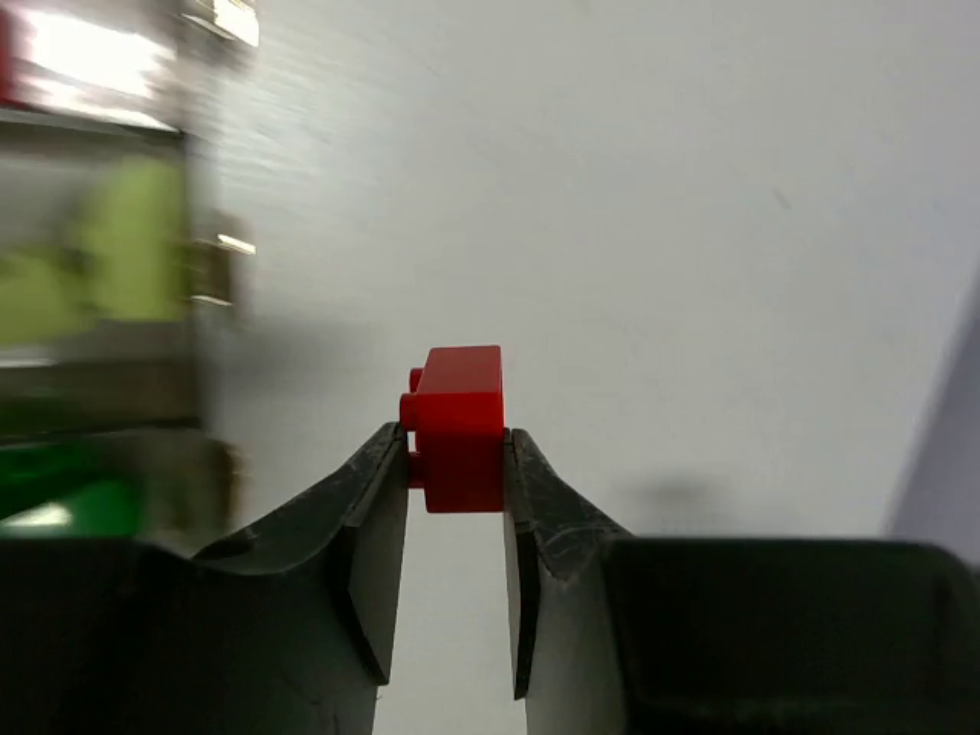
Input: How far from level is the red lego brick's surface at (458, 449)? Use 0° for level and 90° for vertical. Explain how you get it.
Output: Normal (right, down, forward): [0.01, 0.31, -0.95]
Up: [0.57, 0.29, -0.77]
Result: 34°.
